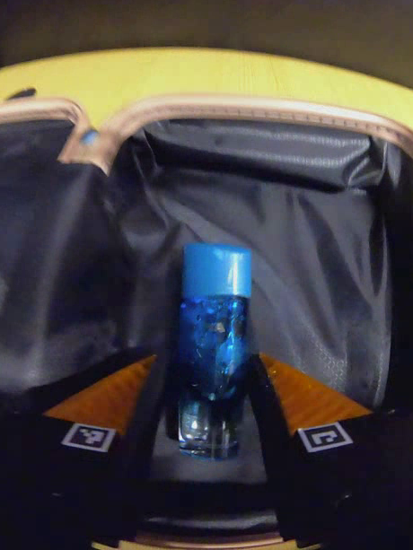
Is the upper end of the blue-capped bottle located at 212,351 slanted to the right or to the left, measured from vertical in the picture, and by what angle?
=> Right by 3 degrees
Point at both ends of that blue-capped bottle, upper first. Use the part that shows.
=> 217,243 and 206,457
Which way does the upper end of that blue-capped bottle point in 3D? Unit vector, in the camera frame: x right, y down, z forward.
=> [0.04, -0.99, 0.16]
